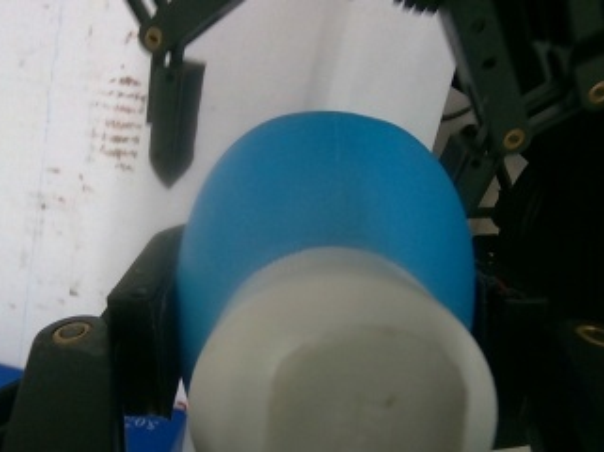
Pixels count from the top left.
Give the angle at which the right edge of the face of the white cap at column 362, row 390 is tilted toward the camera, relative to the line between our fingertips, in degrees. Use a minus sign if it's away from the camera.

2

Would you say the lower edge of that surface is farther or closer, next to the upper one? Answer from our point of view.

farther

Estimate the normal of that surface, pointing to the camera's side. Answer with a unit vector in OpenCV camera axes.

[0.05, 0.12, -0.99]

